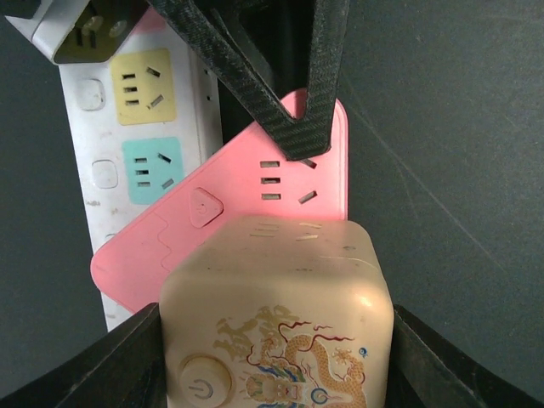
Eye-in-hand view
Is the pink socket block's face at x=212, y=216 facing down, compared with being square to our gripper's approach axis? no
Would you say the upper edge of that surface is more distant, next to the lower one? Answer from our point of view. no
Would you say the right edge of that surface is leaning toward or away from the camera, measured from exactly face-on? toward
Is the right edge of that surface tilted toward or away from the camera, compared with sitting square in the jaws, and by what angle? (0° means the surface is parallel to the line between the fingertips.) toward by 10°
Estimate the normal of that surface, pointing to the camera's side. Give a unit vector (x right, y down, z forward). x=-0.20, y=0.19, z=-0.96
